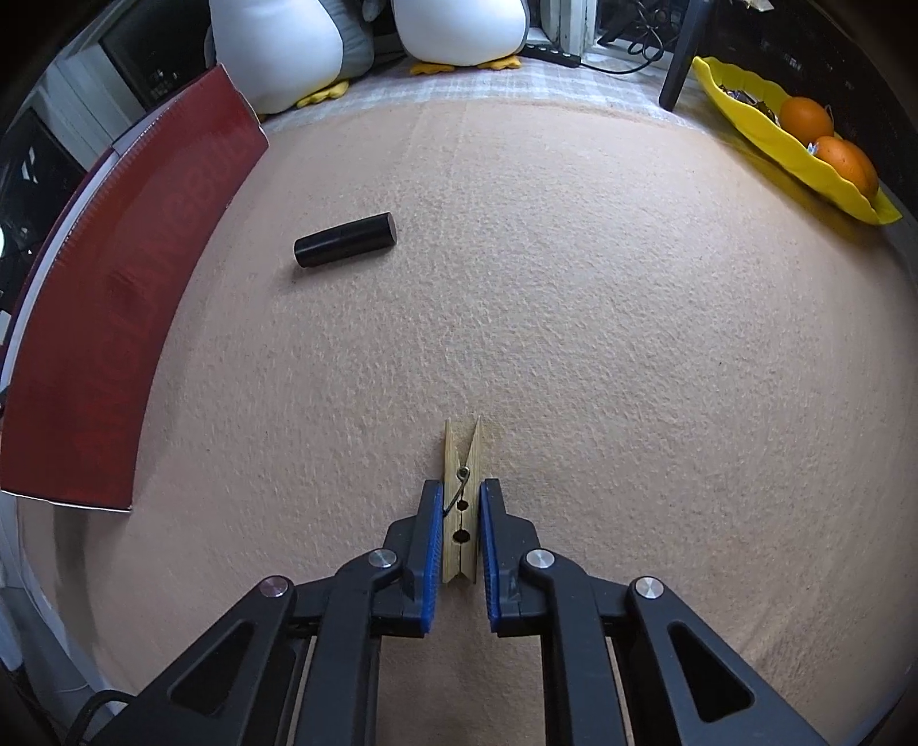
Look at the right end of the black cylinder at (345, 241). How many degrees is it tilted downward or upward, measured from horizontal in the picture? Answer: 17° up
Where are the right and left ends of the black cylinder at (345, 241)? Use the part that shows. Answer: (395, 227) and (295, 257)
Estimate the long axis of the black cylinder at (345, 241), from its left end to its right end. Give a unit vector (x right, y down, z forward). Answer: [0.98, -0.18, -0.06]
